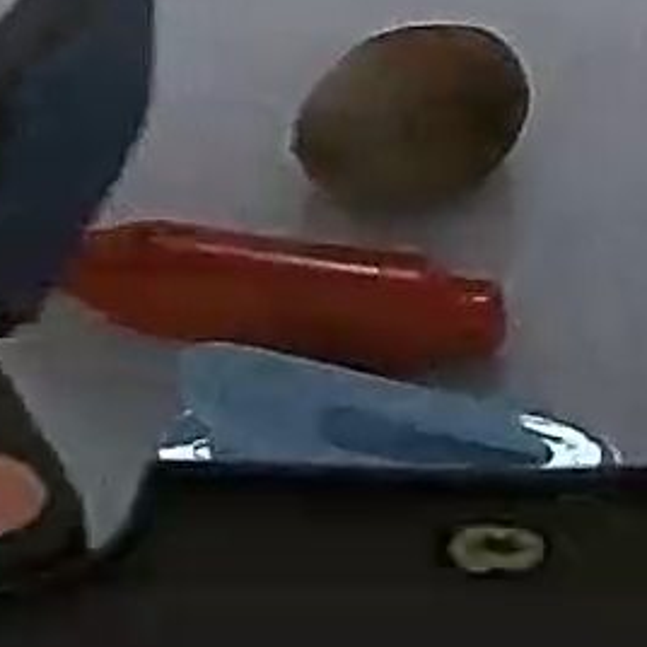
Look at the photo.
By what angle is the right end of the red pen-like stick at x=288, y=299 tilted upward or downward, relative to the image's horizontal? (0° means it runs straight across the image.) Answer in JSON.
{"direction": "down", "degrees": 7}
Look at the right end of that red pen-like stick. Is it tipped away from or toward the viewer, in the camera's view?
toward
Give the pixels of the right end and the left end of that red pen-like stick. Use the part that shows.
x=507, y=324 and x=71, y=267
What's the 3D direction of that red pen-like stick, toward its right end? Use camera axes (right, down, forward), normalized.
(0.98, 0.12, -0.17)
